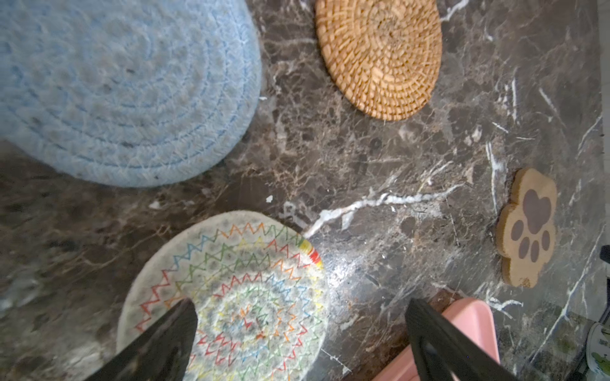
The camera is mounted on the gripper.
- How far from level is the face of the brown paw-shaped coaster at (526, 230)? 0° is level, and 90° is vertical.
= 0 degrees
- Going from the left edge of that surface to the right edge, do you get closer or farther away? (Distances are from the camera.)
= farther away
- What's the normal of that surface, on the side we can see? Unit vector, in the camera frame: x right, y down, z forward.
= [0.41, 0.06, -0.91]
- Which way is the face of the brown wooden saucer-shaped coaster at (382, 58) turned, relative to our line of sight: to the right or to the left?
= right
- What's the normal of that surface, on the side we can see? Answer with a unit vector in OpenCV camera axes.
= [0.40, 0.05, -0.91]
